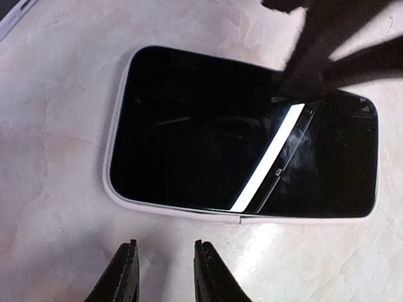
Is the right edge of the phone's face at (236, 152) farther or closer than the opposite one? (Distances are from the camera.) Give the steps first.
Normal (right, down, forward): (0.20, -0.17, -0.97)
Result: Farther.
